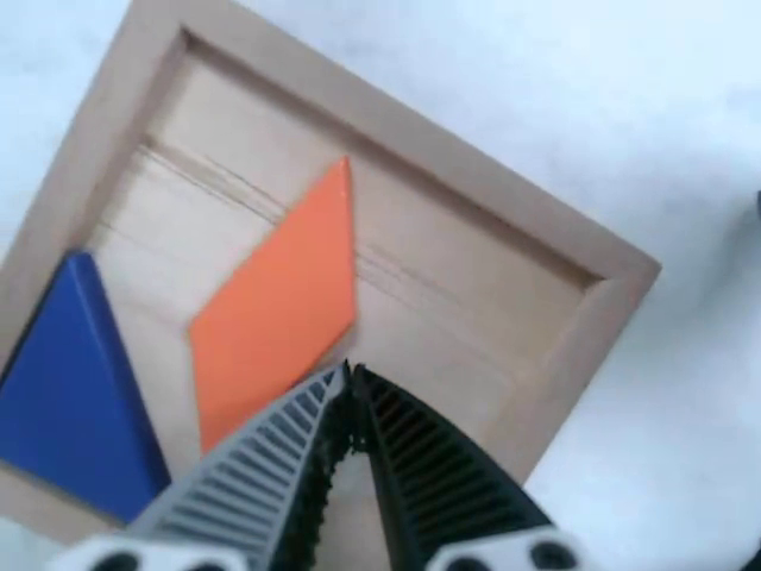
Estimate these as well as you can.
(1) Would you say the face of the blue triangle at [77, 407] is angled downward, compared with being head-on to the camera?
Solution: Yep
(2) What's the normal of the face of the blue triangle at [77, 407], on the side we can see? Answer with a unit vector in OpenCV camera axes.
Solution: x=-0.05, y=0.16, z=-0.99
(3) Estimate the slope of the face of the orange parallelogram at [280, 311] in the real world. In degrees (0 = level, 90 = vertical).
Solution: 2°
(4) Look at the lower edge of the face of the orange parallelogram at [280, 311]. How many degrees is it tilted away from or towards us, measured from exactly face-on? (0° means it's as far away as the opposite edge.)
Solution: Away by 11°
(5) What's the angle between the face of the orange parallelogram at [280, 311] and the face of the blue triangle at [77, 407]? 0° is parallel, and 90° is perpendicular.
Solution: 1°
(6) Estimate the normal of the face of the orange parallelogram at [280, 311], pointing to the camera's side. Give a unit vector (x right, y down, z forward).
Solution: x=-0.03, y=0.14, z=-0.99
